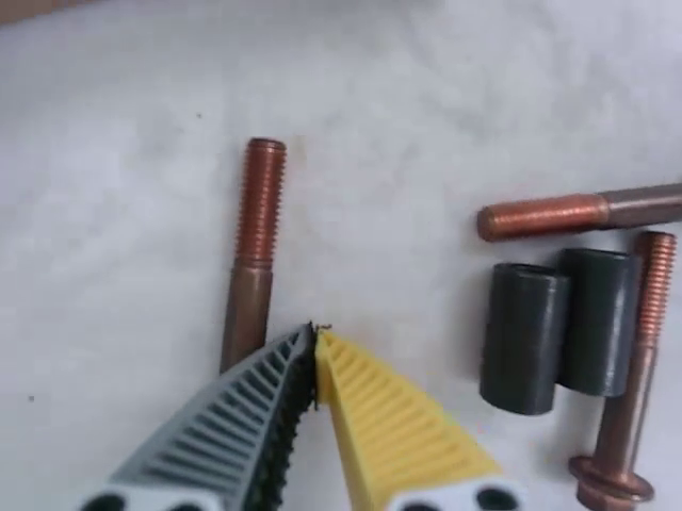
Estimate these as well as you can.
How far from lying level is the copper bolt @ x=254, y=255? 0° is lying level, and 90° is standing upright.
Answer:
0°.
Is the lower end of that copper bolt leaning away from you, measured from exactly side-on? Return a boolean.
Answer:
True
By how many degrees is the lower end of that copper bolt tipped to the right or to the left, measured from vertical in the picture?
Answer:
Left by 6°.
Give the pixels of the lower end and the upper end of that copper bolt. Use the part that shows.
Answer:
x=241, y=372 and x=266, y=138
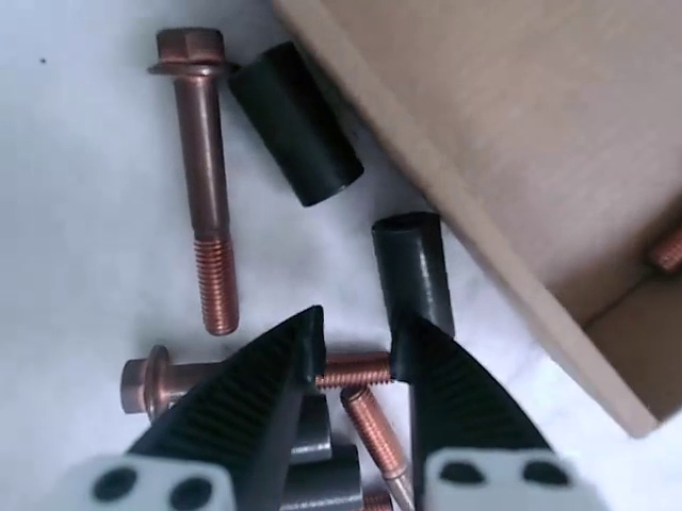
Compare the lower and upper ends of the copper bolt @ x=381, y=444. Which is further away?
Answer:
Lower.
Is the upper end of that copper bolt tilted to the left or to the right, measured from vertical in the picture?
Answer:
Left.
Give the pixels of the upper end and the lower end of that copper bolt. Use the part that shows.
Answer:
x=352, y=384 and x=413, y=510
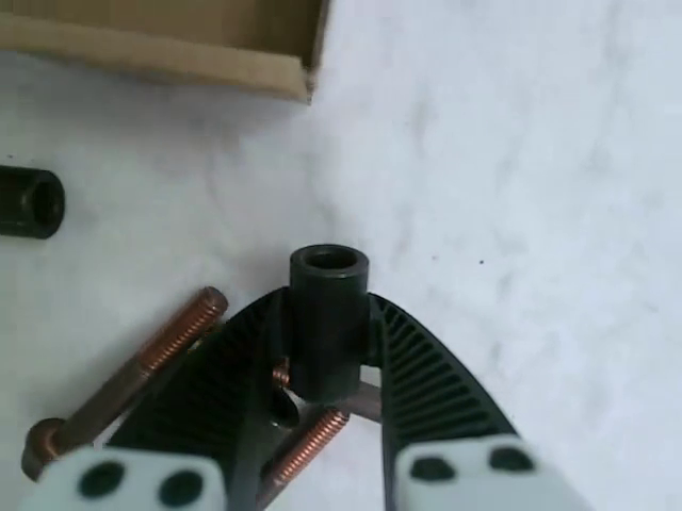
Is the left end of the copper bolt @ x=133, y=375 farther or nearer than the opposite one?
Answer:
Farther.
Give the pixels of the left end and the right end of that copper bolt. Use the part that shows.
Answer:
x=27, y=475 and x=221, y=293
